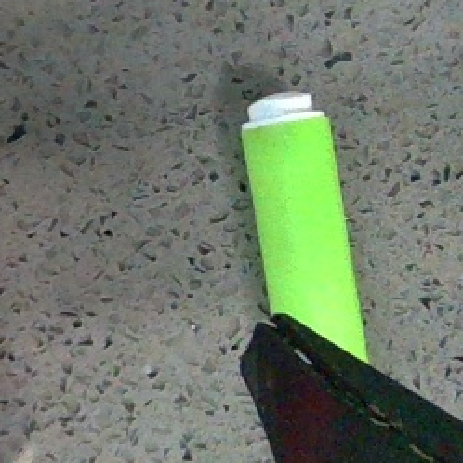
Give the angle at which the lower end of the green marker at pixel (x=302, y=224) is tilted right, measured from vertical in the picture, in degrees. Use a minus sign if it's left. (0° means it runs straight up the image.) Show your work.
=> Ends: lower (x=329, y=361); upper (x=275, y=94)
Result: 12
